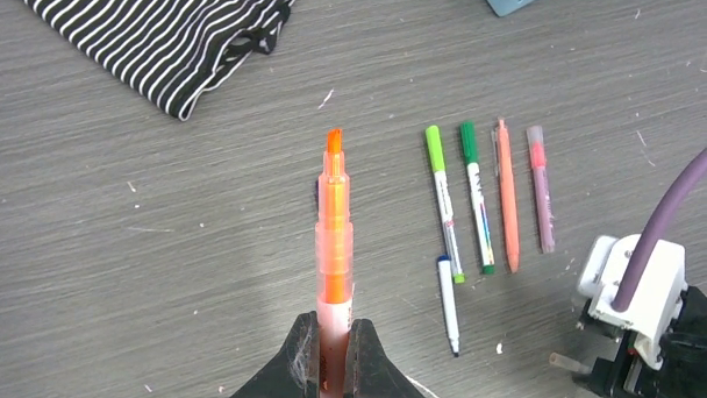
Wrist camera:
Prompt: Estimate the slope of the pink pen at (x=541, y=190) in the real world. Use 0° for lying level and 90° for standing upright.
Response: 1 degree.

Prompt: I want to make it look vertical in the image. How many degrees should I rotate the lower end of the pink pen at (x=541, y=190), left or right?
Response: Turn it left by 7 degrees.

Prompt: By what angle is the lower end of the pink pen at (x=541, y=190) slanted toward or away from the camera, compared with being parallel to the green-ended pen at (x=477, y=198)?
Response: Toward the camera by 3 degrees.

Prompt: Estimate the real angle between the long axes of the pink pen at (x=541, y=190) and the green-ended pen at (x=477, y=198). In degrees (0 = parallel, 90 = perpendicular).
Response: 4 degrees.

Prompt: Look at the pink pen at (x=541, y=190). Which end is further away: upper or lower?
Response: The upper end.

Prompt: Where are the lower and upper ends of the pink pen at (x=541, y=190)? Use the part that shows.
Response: (x=549, y=252) and (x=533, y=126)

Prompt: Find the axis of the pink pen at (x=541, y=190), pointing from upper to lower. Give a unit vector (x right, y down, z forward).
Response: [0.05, 0.95, -0.31]

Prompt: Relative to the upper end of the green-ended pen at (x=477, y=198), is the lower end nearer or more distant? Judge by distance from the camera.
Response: Nearer.

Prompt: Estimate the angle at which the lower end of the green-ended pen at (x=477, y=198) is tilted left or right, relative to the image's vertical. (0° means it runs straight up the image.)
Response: Right by 9 degrees.

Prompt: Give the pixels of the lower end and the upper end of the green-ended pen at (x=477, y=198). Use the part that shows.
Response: (x=489, y=273) and (x=465, y=121)

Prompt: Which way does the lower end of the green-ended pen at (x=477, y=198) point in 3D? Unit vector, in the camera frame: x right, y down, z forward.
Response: [0.12, 0.95, -0.28]

